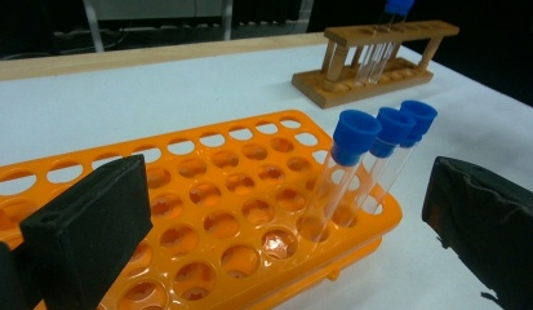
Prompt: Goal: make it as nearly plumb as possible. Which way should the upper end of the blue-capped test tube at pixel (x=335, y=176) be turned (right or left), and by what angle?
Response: turn it 1 degree right

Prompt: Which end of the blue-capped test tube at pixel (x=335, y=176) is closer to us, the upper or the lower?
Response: upper

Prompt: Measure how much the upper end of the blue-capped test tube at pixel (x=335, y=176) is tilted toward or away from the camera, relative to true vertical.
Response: 2 degrees toward

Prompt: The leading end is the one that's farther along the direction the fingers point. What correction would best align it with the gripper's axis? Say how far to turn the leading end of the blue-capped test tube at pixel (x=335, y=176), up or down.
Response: turn it 64 degrees up

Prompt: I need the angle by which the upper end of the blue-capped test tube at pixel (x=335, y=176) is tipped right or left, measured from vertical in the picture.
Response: 24 degrees right

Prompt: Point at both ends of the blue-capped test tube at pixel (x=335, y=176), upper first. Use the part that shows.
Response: (x=363, y=112) and (x=307, y=238)

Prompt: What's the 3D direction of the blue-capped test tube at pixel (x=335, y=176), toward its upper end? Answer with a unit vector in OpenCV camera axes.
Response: [0.13, -0.72, -0.68]

